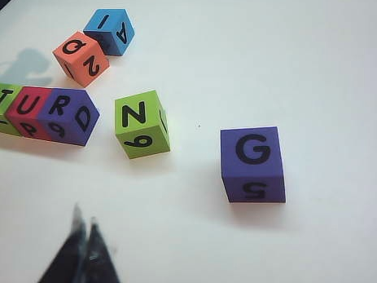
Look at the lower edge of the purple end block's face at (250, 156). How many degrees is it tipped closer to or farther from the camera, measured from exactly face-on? Closer to the camera by 31°
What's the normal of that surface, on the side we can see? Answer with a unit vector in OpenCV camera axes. [-0.20, -0.54, -0.82]
